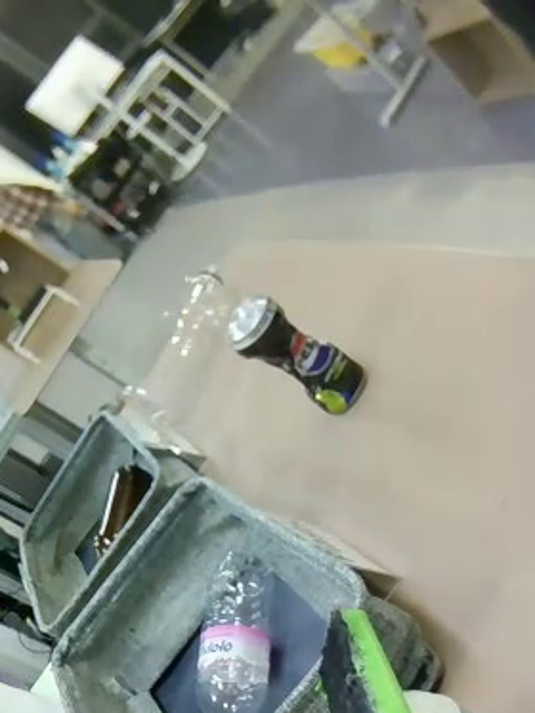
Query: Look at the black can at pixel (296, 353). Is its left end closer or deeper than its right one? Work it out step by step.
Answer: Ends: left (233, 313); right (359, 395)
Axis, right to left (right, down, forward): (-0.77, -0.48, -0.42)
Result: closer
